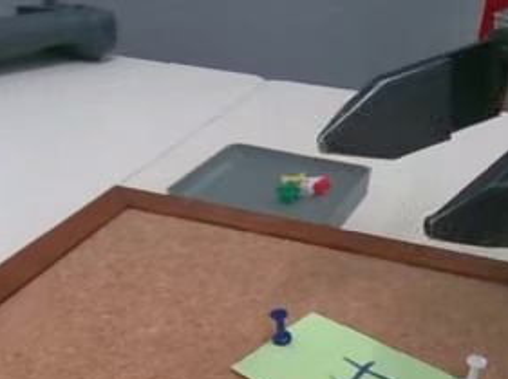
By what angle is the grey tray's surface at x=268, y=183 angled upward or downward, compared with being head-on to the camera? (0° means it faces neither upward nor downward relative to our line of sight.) 69 degrees upward
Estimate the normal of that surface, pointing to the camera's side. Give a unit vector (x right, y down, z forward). [0.02, -0.93, -0.36]
